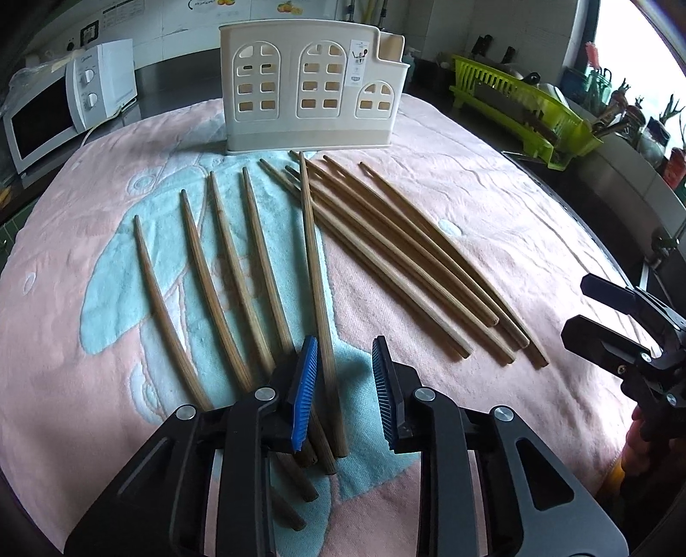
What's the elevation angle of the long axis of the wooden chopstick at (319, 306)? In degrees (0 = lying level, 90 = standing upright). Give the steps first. Ends: lower (343, 457); upper (302, 152)
Axis, upper to lower (right, down, forward): (0.16, 0.83, -0.53)
Up: (0.12, -0.60, -0.79)
Result: 3°
